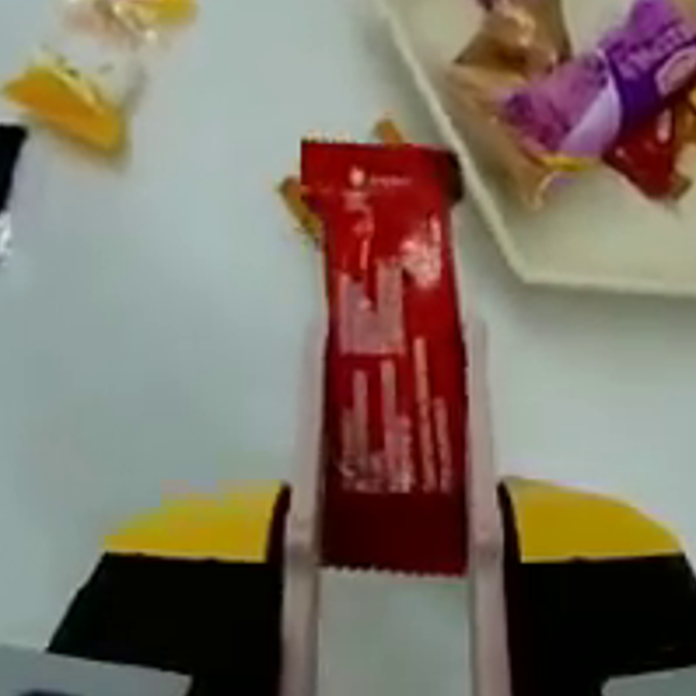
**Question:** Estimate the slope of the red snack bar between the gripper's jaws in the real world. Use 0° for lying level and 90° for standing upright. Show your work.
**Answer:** Ends: upper <382, 137>; lower <401, 577>
Axis, lower to upper (right, down, forward): (-0.02, -0.96, 0.28)
Up: (-0.10, -0.24, -0.97)
Result: 2 degrees

